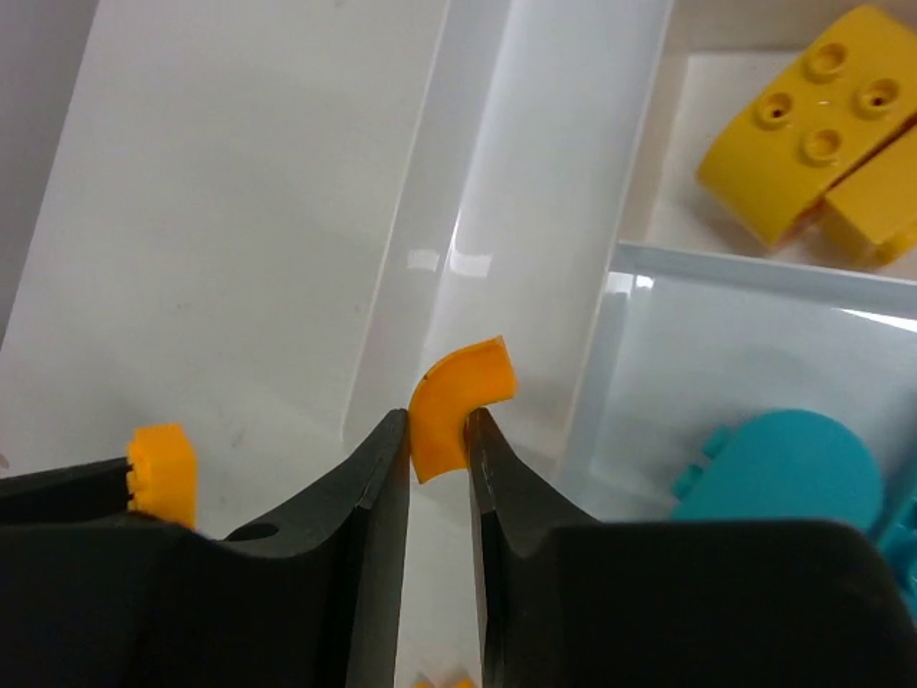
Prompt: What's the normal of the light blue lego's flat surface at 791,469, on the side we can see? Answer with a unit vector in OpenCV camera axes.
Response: x=-0.47, y=-0.07, z=-0.88

